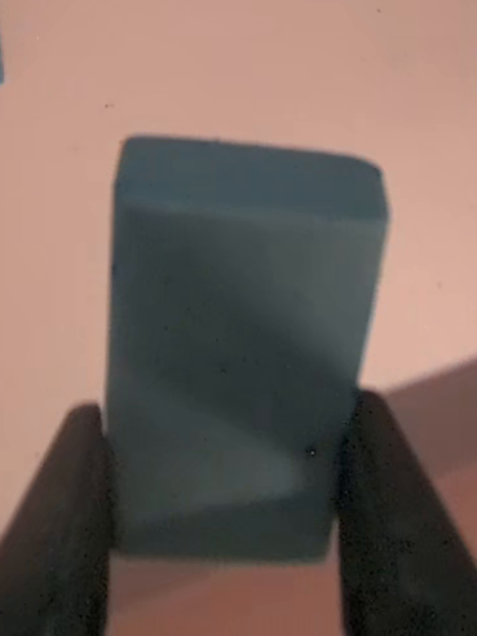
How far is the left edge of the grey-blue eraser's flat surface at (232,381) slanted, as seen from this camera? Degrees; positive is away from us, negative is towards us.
-2
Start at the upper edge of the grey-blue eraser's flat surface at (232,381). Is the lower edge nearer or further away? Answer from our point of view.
Further away.
